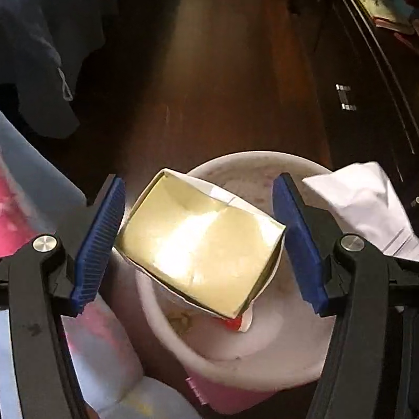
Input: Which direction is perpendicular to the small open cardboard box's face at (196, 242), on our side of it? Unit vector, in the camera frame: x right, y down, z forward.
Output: x=-0.17, y=-0.37, z=-0.91
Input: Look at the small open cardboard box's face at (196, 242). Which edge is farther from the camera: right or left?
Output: The left edge
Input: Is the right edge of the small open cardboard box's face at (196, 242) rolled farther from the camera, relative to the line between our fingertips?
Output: No
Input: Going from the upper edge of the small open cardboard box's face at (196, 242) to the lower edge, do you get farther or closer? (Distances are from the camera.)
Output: Closer
